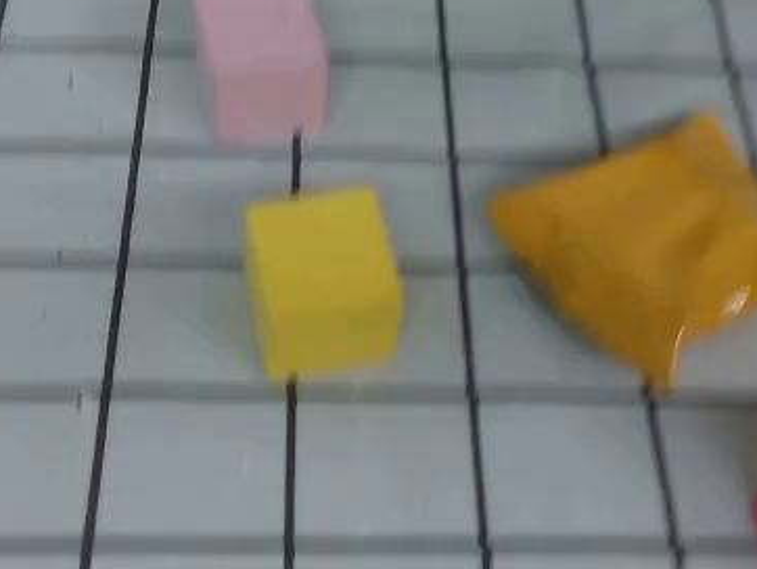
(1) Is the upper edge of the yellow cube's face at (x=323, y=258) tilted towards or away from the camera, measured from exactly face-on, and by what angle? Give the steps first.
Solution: Normal (right, down, forward): (0.06, -0.51, -0.86)
Result: 32° away from the camera
